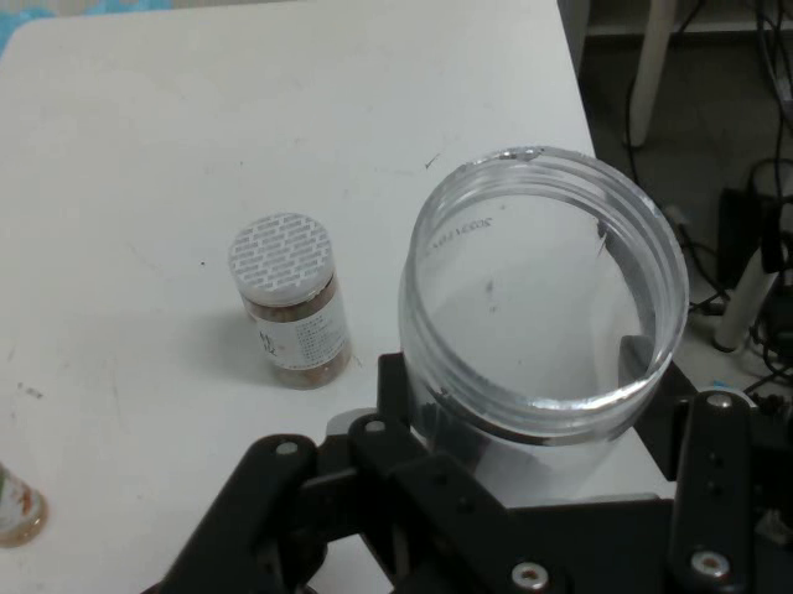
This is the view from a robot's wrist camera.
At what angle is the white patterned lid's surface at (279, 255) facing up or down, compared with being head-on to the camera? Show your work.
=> Normal (right, down, forward): x=-0.05, y=-0.57, z=-0.82
Result: Up by 39 degrees.
